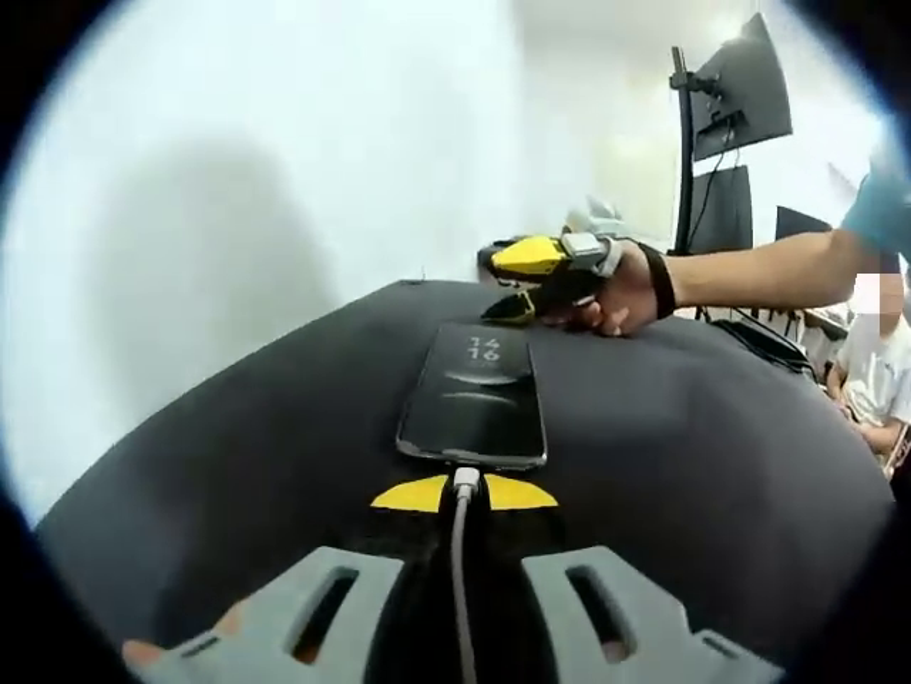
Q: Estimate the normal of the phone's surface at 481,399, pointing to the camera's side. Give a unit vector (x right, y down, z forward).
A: x=0.02, y=-0.89, z=-0.45
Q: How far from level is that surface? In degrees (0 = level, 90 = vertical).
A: 2 deg
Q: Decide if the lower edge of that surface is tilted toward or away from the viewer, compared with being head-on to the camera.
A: toward the viewer
